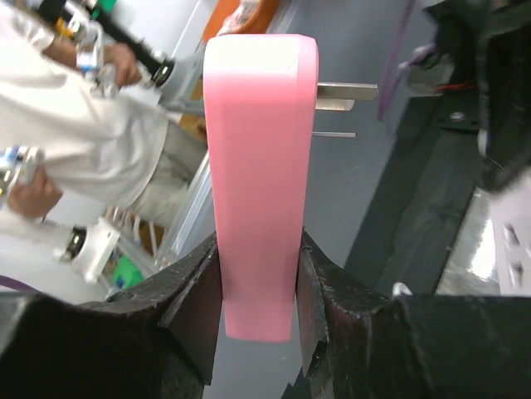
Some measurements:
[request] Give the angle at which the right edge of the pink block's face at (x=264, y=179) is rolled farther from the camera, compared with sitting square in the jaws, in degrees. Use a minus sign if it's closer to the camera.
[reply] -1
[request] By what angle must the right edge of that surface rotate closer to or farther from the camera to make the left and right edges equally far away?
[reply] turn it 3° farther from the camera
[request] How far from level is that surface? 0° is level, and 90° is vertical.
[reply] 68°
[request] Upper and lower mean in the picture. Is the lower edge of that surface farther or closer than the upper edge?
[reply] farther
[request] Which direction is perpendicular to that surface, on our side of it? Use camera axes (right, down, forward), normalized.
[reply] x=-0.04, y=0.59, z=-0.81
